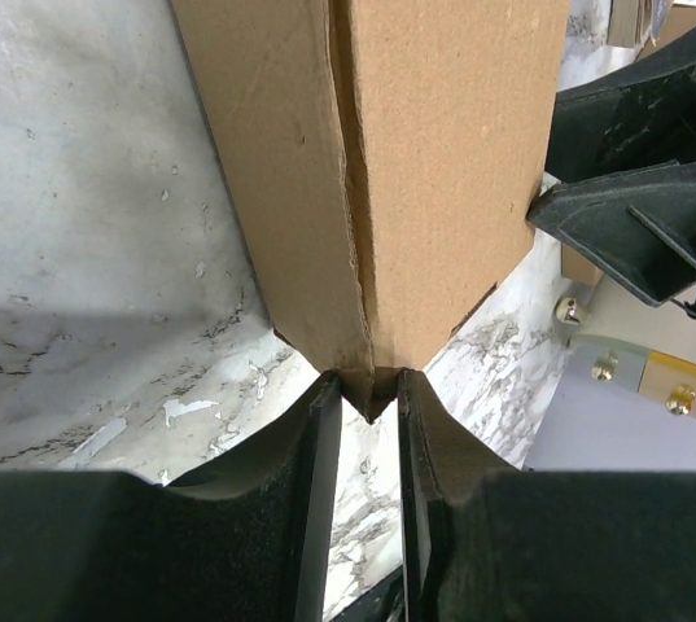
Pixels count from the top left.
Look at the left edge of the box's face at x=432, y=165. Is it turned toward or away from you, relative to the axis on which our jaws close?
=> toward me
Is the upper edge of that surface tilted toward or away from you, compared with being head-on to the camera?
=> toward me
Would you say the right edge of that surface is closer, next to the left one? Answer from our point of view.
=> no
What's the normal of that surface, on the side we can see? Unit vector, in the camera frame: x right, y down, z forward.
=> x=0.75, y=0.39, z=-0.54
